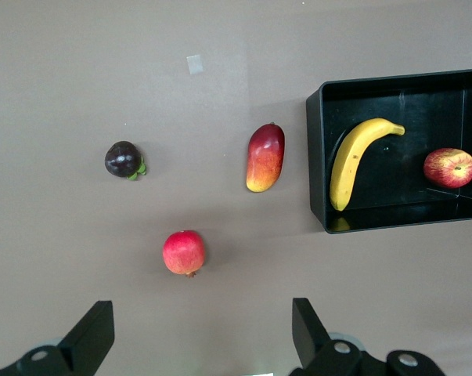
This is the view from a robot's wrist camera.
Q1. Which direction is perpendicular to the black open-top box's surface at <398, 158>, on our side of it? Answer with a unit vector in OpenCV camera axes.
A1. (0.08, 0.17, -0.98)

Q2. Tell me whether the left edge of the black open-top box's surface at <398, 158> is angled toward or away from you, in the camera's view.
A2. toward

